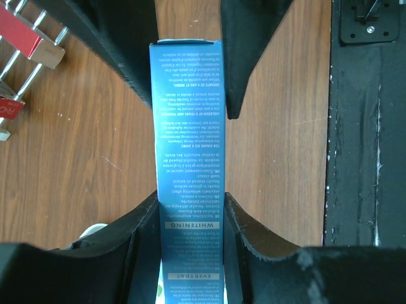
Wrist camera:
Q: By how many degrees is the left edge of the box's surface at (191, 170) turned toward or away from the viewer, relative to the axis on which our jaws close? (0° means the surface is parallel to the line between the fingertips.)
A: Away by 2°
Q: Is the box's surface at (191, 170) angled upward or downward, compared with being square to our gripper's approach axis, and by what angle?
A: Up by 35°
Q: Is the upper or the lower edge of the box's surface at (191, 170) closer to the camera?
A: Upper
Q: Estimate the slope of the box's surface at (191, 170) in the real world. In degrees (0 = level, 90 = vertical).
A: 21°
